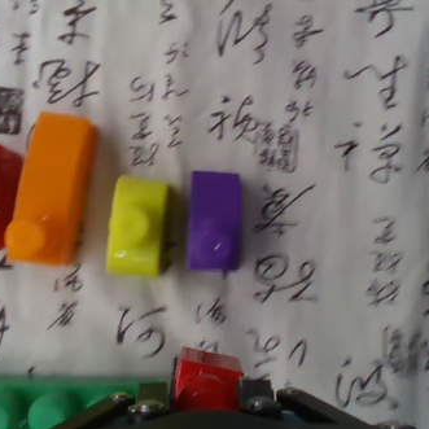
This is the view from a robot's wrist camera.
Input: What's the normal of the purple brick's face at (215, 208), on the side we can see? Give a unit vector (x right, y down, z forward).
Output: (0.00, -0.57, -0.82)
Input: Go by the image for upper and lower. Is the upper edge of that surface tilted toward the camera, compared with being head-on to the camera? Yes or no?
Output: no
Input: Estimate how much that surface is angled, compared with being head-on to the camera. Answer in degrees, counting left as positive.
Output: 0
